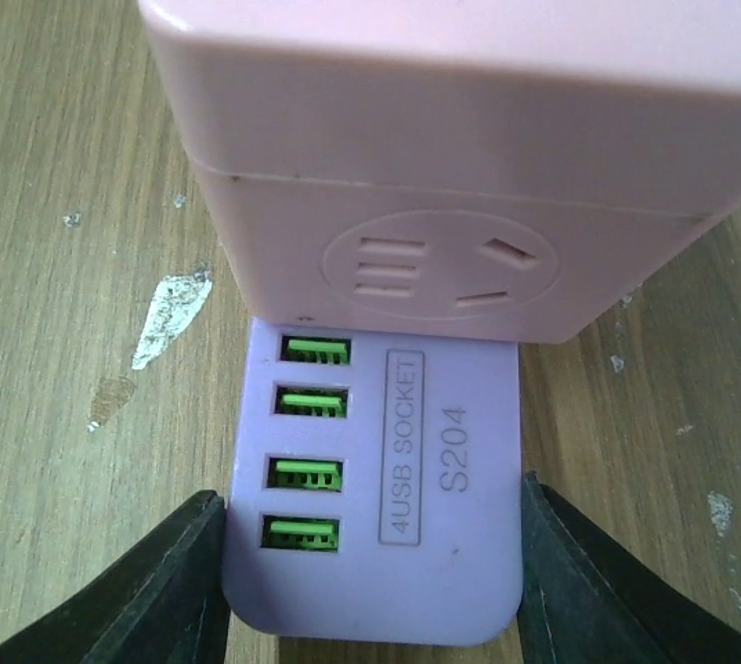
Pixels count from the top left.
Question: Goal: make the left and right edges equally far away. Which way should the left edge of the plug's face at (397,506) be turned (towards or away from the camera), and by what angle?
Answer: Turn it away from the camera by 5°

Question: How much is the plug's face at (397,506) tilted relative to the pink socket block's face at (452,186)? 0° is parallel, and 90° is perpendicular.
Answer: 87°

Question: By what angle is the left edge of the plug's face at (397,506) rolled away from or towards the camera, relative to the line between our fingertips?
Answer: Towards by 3°

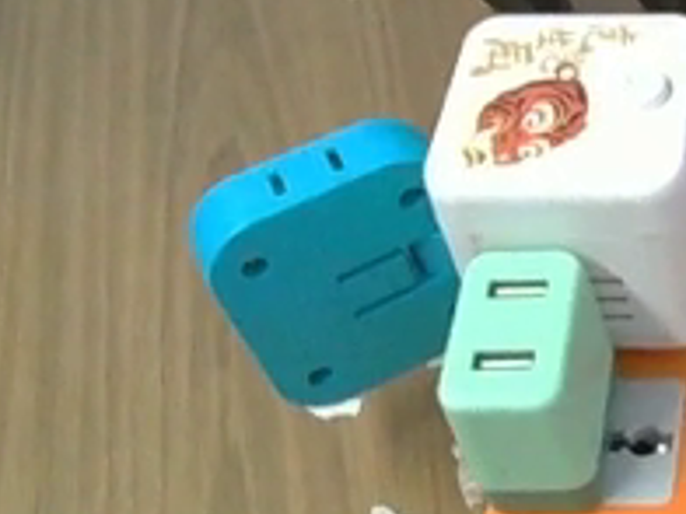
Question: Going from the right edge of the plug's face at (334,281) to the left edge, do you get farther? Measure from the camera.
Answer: Nope

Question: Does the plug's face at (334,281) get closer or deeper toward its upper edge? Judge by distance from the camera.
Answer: Closer

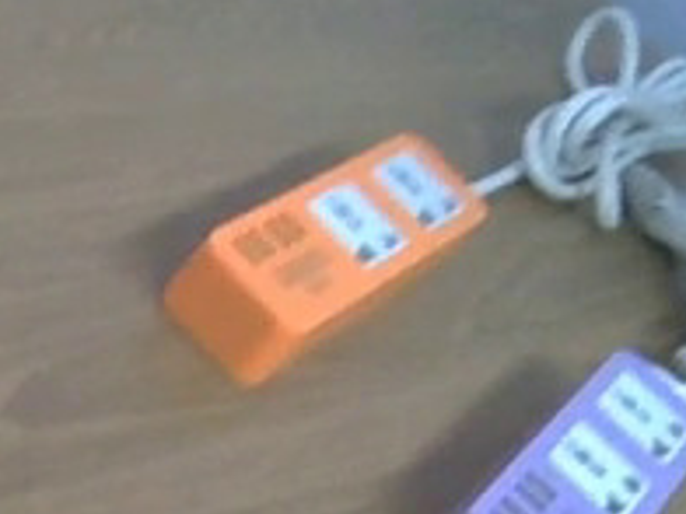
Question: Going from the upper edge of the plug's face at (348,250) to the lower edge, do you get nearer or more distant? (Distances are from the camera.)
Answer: Nearer

